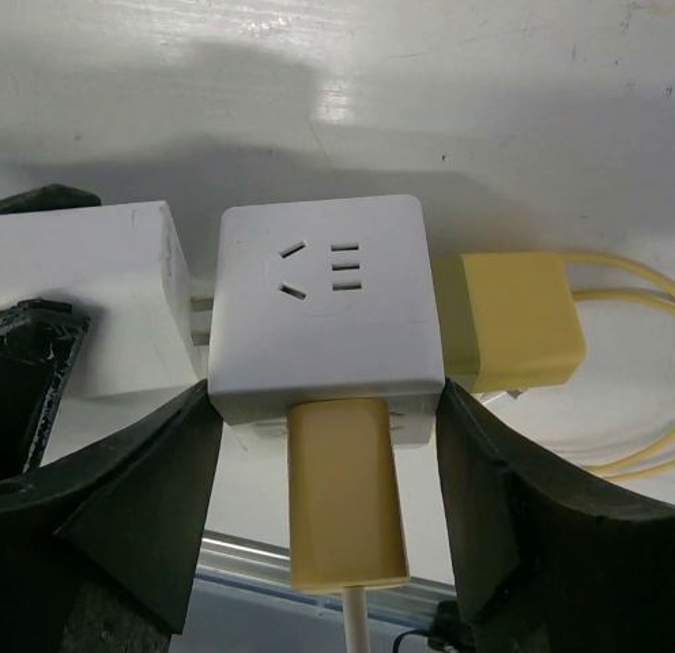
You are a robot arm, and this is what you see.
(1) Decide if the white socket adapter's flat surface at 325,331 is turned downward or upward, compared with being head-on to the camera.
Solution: upward
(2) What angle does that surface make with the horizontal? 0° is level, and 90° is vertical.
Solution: 71 deg
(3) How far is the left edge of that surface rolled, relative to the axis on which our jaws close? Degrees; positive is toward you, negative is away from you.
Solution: -2
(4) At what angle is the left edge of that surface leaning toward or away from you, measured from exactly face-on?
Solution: 5 deg away from me
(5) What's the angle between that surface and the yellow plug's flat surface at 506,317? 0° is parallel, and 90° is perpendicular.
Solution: 7 deg
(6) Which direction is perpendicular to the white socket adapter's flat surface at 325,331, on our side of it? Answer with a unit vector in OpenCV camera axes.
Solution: (-0.06, -0.50, -0.86)
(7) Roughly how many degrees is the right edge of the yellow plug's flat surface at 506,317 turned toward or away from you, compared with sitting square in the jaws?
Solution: 3 deg away from me
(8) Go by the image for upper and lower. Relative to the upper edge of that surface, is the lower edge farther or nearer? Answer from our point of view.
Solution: nearer
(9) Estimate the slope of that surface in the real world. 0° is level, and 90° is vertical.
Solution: 66 deg
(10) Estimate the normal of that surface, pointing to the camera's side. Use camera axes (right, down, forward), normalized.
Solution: (0.02, -0.41, -0.91)
